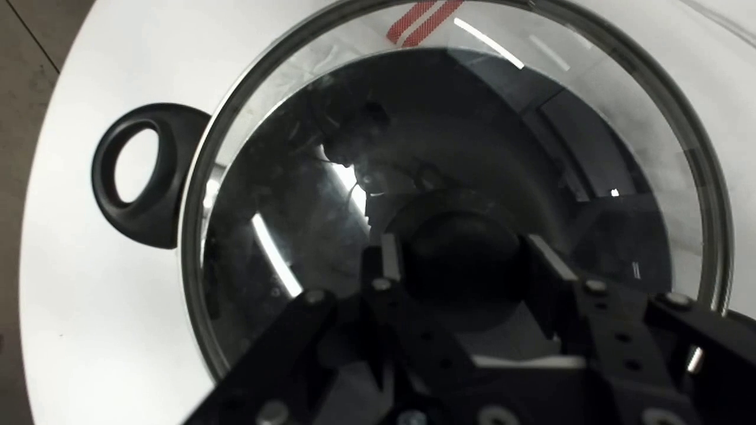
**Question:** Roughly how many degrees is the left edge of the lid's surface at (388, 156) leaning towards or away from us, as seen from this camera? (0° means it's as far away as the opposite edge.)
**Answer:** 1 deg away from us

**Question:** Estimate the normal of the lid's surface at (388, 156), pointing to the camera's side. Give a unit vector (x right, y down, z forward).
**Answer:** (-0.05, -0.01, -1.00)

